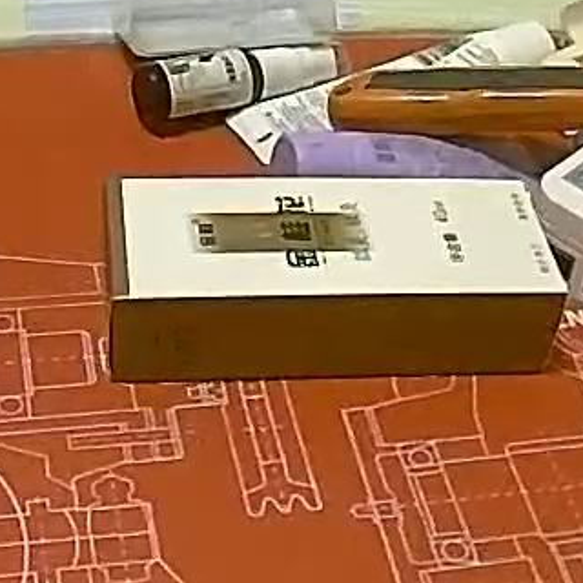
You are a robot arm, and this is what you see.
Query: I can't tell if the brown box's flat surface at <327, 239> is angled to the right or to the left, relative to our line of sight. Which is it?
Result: to the right
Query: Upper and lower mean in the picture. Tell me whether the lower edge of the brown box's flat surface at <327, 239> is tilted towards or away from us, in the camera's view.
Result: towards us
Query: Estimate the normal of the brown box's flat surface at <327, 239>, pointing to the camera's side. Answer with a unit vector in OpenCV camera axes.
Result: [0.10, -0.73, -0.67]
